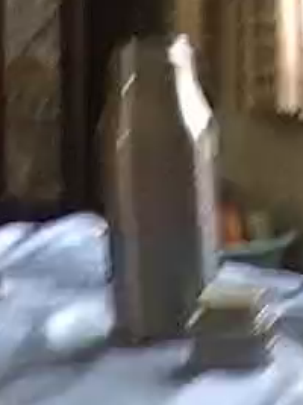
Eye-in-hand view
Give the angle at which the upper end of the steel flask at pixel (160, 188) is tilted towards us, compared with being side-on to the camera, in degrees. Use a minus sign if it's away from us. -2
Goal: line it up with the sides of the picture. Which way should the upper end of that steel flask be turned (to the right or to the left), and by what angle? turn it to the right by 1 degree
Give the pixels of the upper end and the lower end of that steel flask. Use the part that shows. (156, 35) and (163, 343)
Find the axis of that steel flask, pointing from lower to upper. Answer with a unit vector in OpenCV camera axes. x=-0.02, y=-1.00, z=0.01
